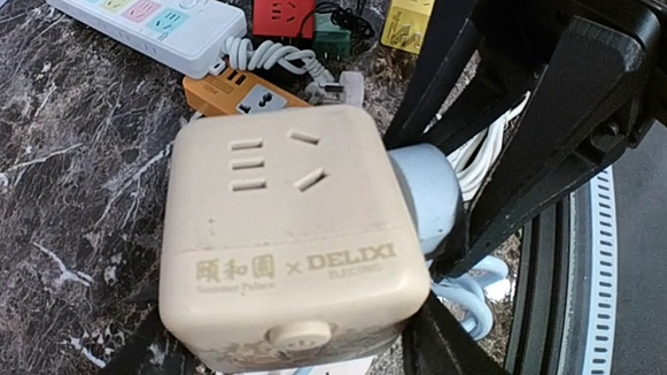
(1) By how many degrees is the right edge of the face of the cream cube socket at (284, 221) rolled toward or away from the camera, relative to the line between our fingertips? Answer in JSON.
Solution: {"direction": "away", "degrees": 1}
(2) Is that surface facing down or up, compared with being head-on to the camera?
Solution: Up
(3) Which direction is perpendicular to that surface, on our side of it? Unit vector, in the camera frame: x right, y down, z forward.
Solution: [0.07, -0.58, -0.81]
